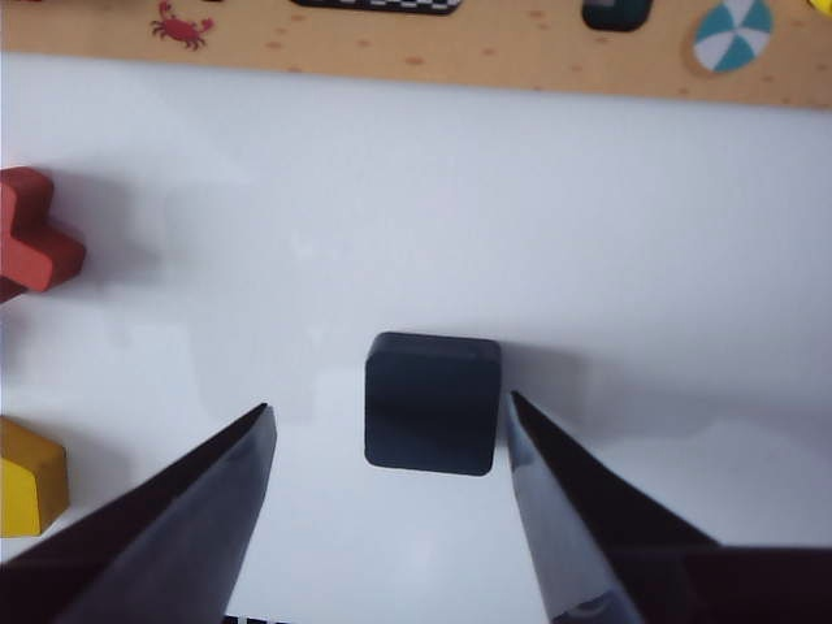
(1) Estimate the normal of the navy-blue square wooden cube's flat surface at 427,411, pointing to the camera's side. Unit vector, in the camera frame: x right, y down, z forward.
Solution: (-0.10, 0.33, -0.94)
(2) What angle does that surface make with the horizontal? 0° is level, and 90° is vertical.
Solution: 2 degrees.
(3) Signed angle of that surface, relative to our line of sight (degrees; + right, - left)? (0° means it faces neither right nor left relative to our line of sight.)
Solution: -5
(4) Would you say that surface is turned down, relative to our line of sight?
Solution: Yes.
